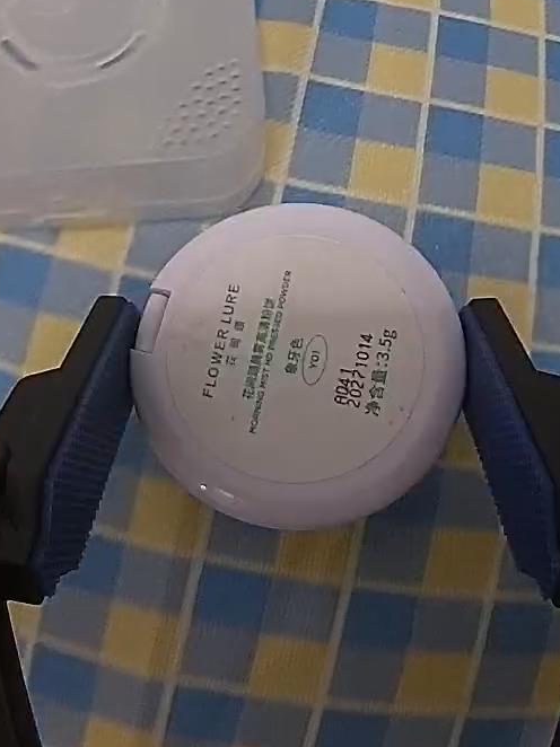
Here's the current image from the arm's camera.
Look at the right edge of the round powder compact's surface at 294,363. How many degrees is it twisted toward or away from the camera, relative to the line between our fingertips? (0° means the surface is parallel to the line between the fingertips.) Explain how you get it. Normal (right, down, forward): [0.00, -0.13, -0.99]
Line between the fingertips: [1.00, 0.00, 0.00]
Result: 0 degrees
